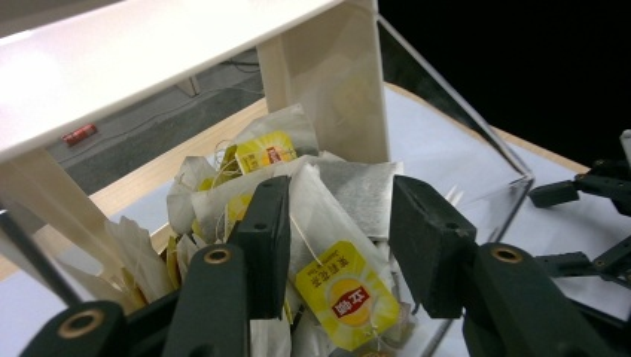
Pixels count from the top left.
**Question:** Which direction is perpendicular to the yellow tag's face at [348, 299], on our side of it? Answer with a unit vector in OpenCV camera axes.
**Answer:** [-0.36, 0.01, -0.93]

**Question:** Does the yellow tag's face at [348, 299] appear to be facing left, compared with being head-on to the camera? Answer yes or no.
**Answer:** yes

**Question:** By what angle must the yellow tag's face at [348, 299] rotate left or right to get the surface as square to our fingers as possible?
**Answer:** turn it 22 degrees right

